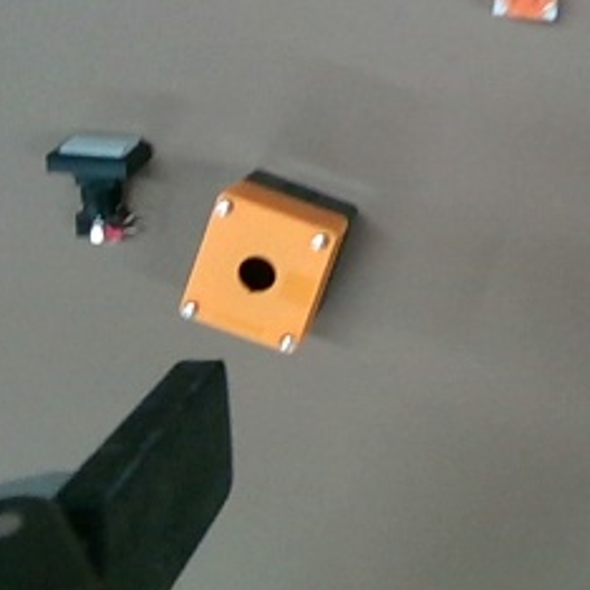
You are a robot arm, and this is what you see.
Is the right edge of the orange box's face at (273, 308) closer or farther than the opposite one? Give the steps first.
Normal (right, down, forward): x=-0.25, y=0.34, z=-0.91
Result: Closer
